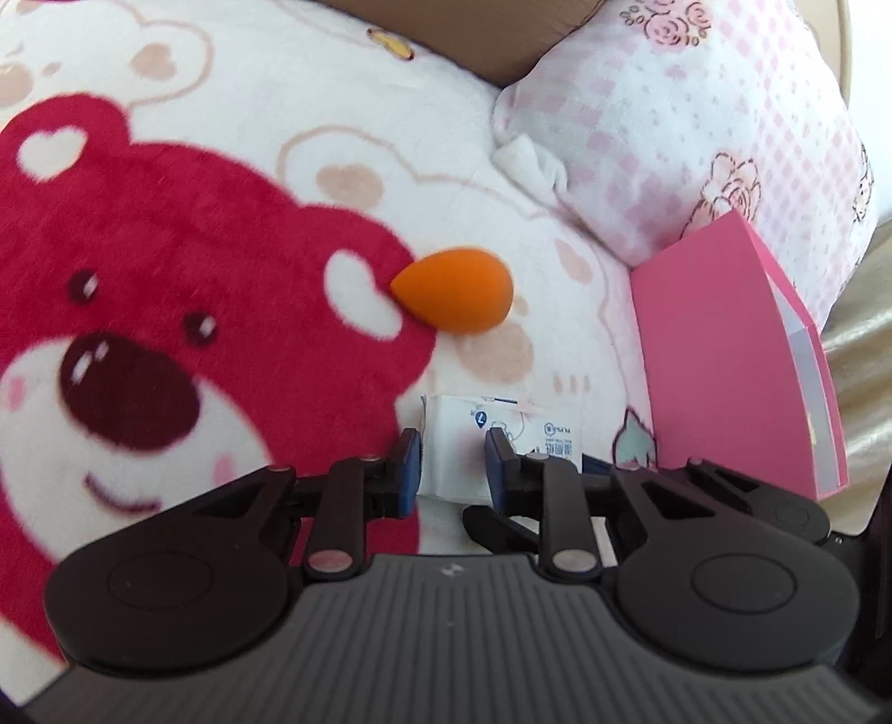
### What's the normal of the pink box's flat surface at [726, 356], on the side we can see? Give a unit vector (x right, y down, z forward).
x=-0.87, y=-0.22, z=-0.44

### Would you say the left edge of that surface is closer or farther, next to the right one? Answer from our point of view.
Farther.

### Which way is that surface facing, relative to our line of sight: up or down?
Up.

